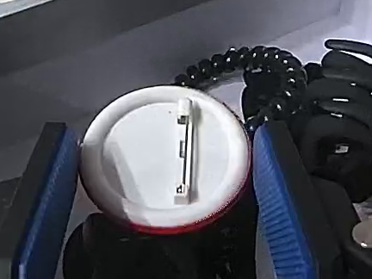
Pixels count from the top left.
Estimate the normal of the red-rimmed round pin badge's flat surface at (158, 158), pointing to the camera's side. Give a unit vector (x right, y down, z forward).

x=0.02, y=-0.46, z=-0.89

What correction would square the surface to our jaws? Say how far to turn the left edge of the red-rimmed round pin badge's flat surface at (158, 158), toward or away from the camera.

turn it toward the camera by 2 degrees

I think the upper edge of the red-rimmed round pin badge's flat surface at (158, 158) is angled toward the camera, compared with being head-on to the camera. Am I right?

no

